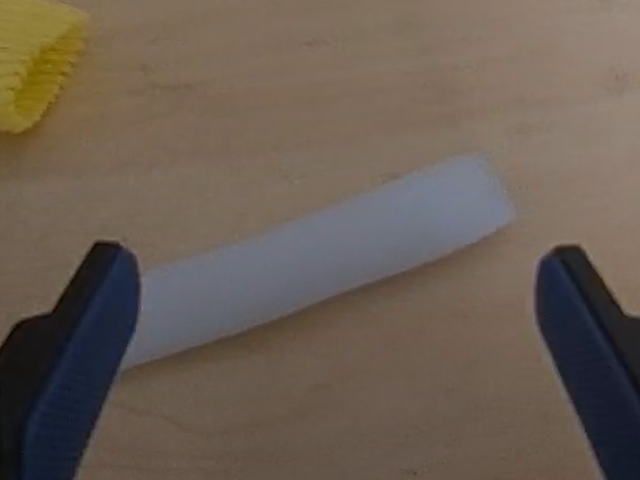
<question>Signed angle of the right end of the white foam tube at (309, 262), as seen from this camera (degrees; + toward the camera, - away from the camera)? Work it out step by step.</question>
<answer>Ends: right (503, 184); left (112, 329)
Axis, left to right (right, down, forward): (0.93, -0.36, -0.07)
Result: 6</answer>
